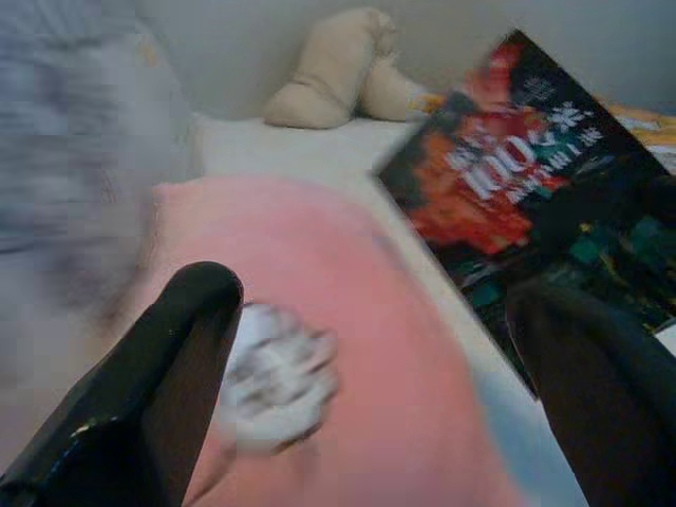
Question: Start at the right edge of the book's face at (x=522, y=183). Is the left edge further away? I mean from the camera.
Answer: yes

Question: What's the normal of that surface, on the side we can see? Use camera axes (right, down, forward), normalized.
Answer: (-0.67, 0.12, -0.74)

